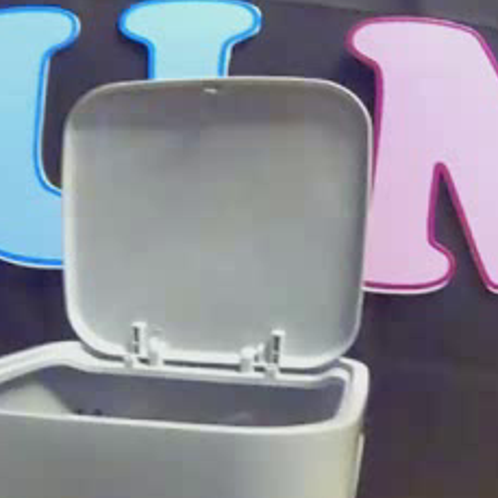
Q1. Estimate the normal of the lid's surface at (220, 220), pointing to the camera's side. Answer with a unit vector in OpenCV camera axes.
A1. (-0.15, 0.05, -0.99)

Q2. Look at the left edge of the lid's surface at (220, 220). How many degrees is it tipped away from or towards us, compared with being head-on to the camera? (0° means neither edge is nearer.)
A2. away by 11°

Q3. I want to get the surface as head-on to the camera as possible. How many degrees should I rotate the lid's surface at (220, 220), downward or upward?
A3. 0°

